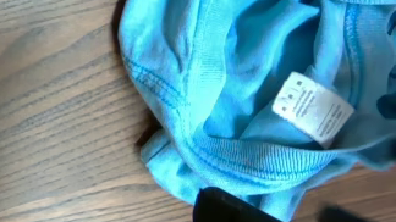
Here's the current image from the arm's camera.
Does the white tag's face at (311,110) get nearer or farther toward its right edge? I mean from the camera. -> farther
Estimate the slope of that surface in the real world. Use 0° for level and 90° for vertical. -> 25 degrees
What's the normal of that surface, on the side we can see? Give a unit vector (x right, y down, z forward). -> [0.14, 0.15, -0.98]
